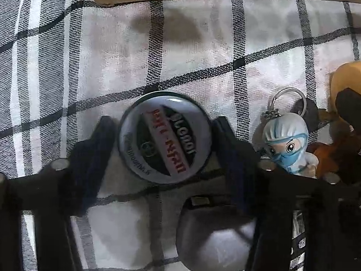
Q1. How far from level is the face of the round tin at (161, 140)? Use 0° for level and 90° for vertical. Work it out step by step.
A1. Normal (right, down, forward): (0.08, 0.20, -0.98)
Up: (0.06, 0.13, -0.99)
Result: 4 degrees.

